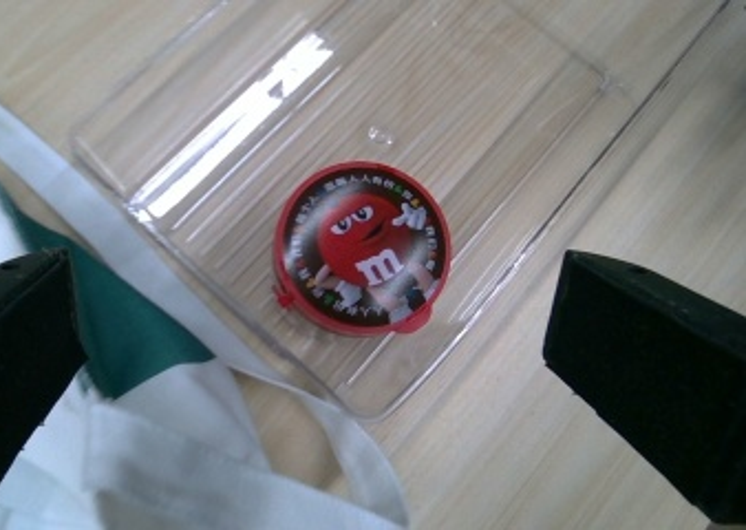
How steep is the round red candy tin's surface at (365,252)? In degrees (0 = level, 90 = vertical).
7°
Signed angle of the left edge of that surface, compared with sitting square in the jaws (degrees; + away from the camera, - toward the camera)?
1
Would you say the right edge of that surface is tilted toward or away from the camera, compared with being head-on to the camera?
Away from the camera
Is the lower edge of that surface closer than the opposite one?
Yes
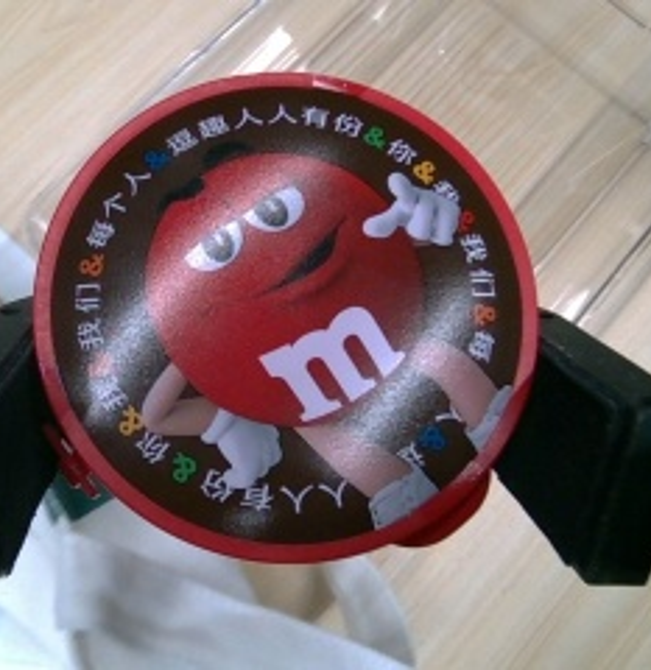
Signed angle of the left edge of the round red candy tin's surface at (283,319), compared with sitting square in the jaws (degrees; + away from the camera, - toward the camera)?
-1
